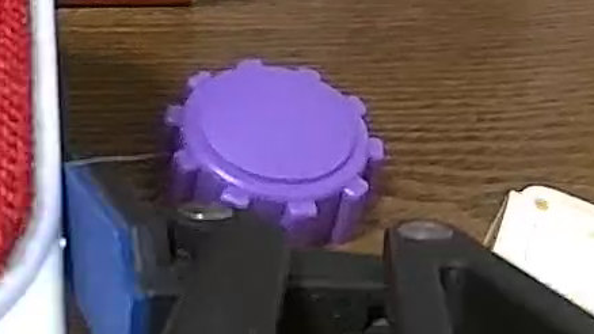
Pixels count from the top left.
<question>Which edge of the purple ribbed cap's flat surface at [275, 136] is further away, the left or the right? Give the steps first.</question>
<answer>Normal (right, down, forward): [0.20, -0.70, -0.68]
Result: Right.</answer>
